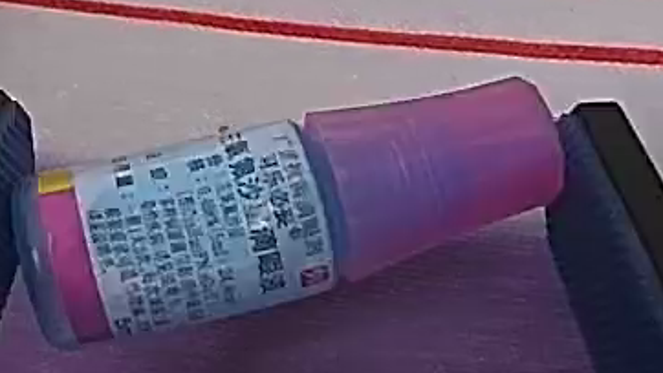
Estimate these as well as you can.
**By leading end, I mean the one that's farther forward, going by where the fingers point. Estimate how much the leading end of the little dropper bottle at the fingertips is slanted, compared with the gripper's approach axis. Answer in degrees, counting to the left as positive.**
-71

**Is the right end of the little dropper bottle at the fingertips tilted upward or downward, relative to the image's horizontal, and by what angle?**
Up by 16°

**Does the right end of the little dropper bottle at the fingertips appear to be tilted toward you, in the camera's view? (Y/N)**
N

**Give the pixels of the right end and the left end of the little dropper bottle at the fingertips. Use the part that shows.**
column 556, row 132 and column 20, row 285

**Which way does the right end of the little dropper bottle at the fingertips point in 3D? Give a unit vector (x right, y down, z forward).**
(0.93, -0.27, 0.25)

